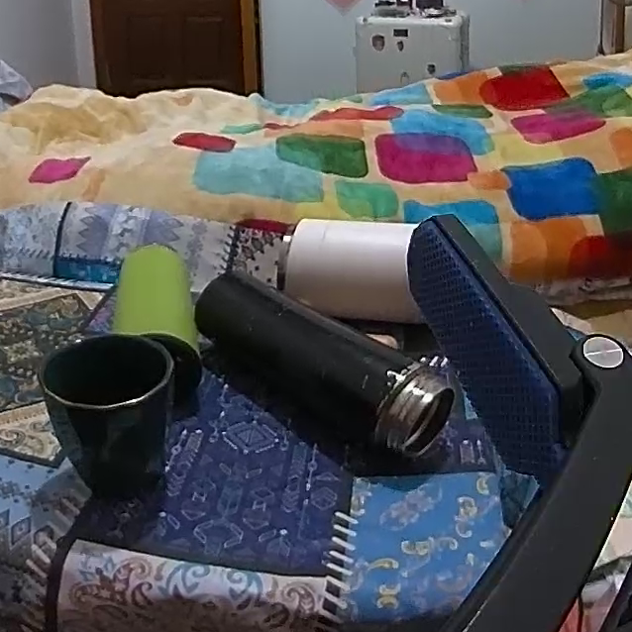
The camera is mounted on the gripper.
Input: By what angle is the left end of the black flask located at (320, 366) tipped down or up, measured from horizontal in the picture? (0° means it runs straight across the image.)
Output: Up by 31 degrees
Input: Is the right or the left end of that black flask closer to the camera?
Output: Right
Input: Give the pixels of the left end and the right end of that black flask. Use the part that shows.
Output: (203, 291) and (439, 434)
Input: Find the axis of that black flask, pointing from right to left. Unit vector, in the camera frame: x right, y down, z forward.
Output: [-0.71, -0.41, 0.57]
